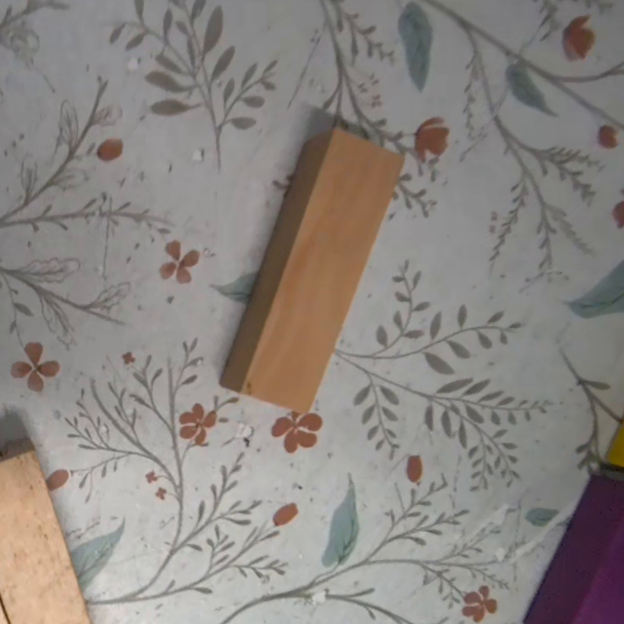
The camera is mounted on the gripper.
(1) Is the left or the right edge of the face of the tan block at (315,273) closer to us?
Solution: Left.
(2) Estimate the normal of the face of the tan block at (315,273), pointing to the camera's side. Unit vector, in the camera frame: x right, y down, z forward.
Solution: x=0.59, y=0.04, z=-0.81
